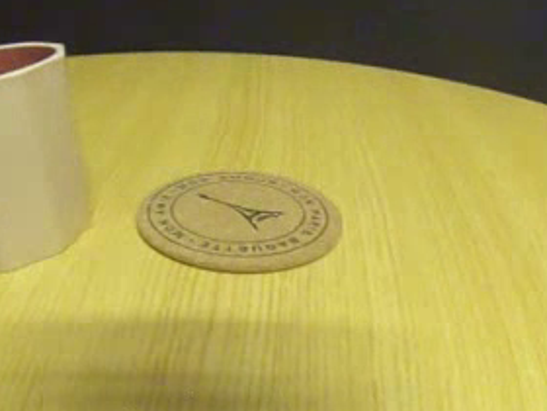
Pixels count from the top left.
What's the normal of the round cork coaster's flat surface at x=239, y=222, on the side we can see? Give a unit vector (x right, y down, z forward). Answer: x=0.06, y=-0.86, z=-0.51
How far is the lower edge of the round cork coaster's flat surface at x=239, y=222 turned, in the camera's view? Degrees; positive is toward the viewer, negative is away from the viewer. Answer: 57
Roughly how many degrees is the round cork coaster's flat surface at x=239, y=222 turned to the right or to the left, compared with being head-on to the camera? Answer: To the right by 2 deg.
